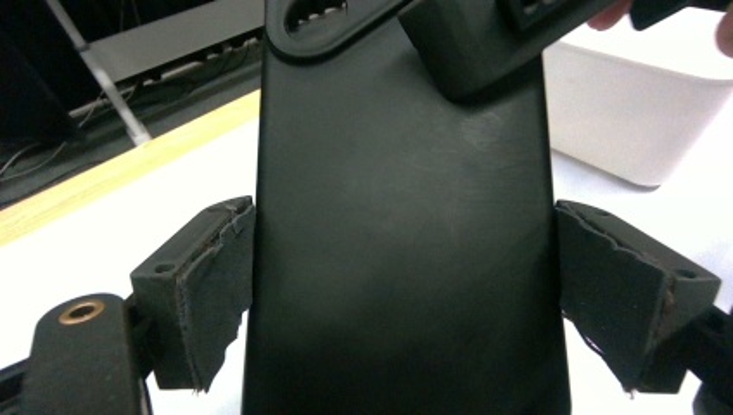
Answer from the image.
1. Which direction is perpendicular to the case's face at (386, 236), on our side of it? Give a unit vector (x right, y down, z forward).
(-0.03, -0.25, -0.97)
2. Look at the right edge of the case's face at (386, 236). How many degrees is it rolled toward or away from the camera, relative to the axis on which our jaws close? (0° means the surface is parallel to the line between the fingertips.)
Toward by 2 deg
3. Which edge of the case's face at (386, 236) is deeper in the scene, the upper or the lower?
Upper
